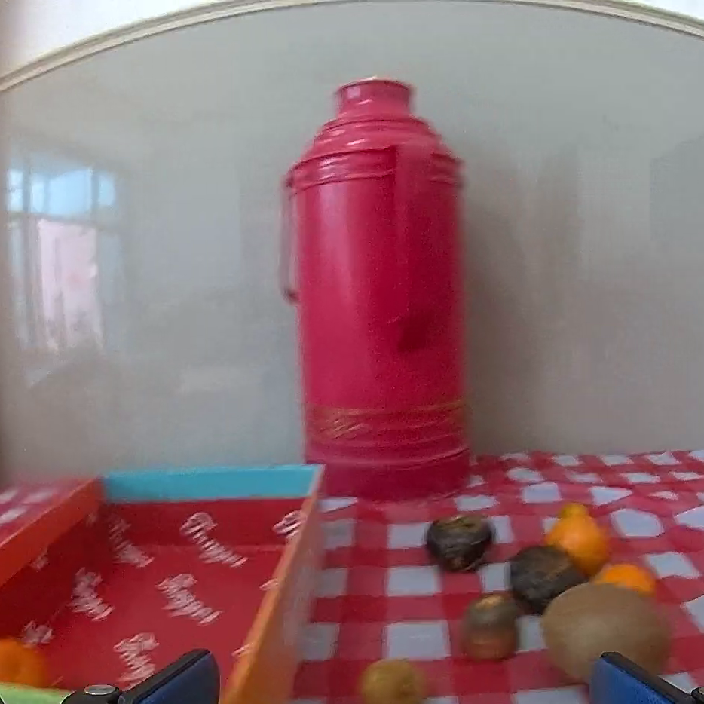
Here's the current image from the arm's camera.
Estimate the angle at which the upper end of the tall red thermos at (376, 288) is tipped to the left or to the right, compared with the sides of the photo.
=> to the left by 3°
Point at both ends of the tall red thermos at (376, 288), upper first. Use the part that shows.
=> (366, 79) and (388, 501)
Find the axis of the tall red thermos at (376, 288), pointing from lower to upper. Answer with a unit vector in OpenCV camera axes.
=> x=-0.07, y=-0.99, z=-0.10
